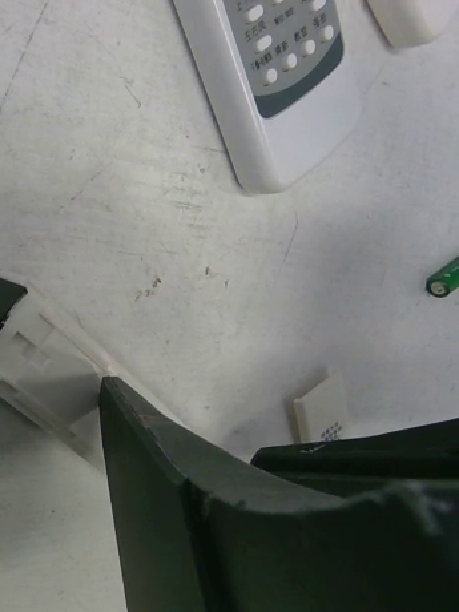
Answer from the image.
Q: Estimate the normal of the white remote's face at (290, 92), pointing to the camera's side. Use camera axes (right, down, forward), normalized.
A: (0.72, 0.21, -0.66)
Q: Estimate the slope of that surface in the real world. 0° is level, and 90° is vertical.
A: 1°
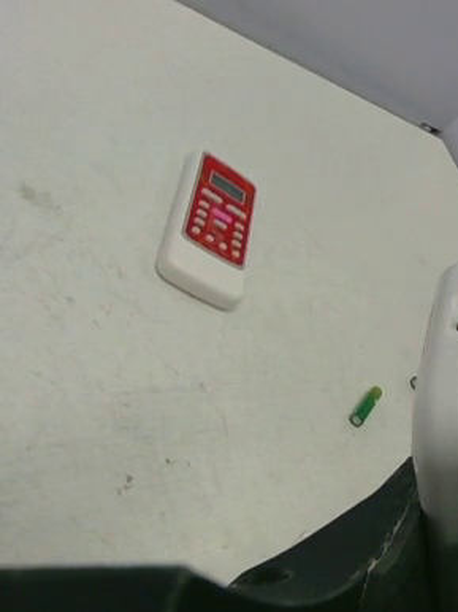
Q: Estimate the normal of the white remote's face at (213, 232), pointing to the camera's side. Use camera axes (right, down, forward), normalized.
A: (0.51, -0.55, -0.66)
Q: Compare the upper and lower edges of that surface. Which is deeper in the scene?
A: Upper
